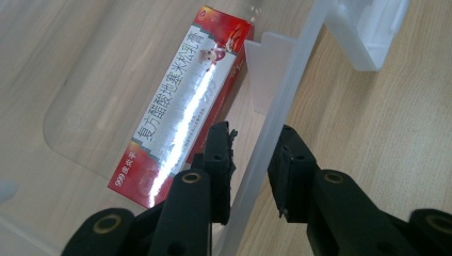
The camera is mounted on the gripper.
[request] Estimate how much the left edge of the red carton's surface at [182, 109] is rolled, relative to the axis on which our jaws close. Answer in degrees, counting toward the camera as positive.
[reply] -6
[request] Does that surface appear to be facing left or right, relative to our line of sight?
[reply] Left.
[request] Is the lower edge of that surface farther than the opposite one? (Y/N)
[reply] N
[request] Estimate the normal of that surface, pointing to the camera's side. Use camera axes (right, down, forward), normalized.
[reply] (-0.10, -0.18, -0.98)
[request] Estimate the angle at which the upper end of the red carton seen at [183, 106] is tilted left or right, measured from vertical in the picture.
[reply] Right by 28°.
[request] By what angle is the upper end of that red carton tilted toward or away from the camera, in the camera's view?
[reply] Away from the camera by 8°.
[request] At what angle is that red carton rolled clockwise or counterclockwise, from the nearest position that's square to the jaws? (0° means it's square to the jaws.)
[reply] Clockwise by 28°.
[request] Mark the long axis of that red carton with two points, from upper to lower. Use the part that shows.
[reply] [233, 12] and [134, 201]
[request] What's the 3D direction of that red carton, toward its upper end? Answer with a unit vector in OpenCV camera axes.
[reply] (0.44, -0.89, 0.12)
